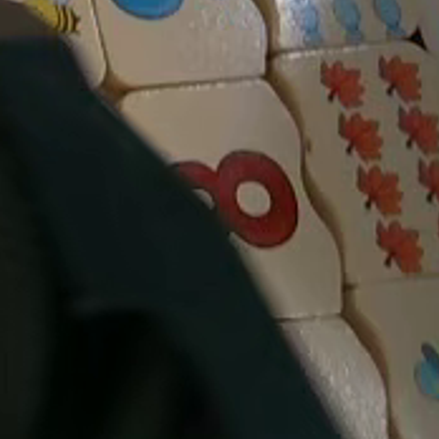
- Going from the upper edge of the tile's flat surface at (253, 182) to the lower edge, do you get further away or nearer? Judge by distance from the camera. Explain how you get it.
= Normal (right, down, forward): [0.48, -0.16, -0.86]
Result: nearer
